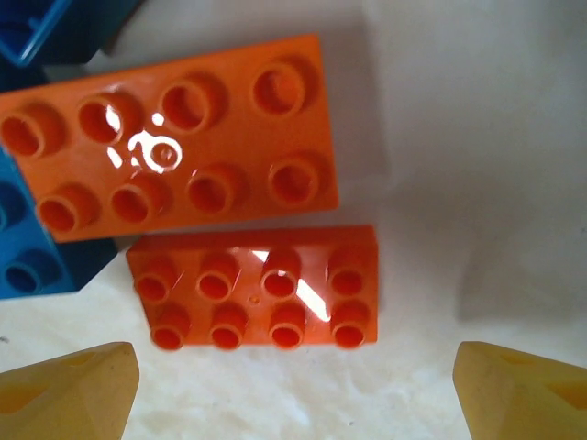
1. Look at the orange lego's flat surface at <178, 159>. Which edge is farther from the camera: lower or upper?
the lower edge
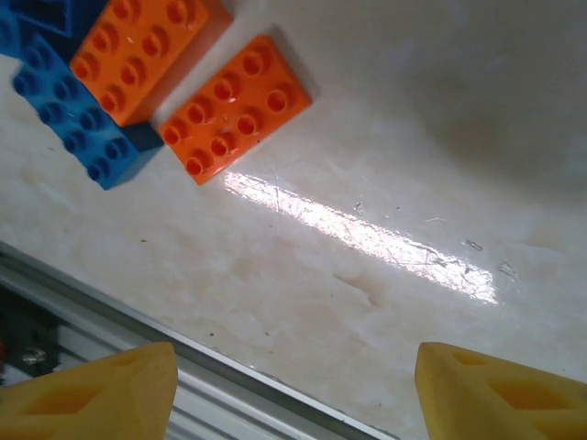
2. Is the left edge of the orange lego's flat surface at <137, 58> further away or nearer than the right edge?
further away
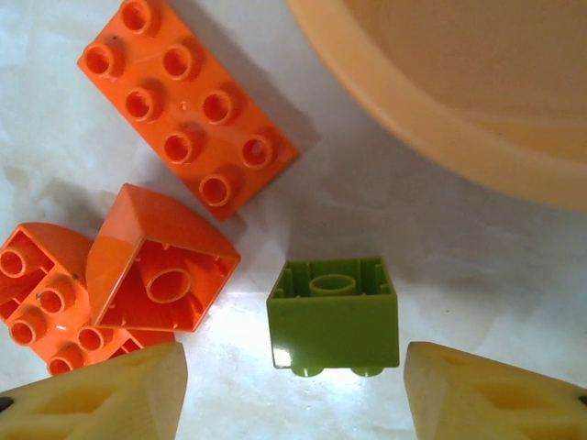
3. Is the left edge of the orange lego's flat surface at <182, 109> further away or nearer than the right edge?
further away
